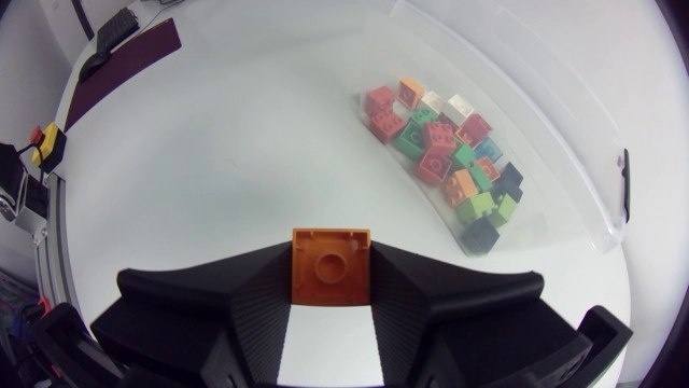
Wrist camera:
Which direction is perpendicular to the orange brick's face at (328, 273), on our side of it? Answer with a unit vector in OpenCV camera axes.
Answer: (-0.03, -0.22, -0.97)
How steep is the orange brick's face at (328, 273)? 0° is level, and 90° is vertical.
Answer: 13 degrees
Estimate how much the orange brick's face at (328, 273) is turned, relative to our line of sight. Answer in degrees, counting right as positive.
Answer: -5
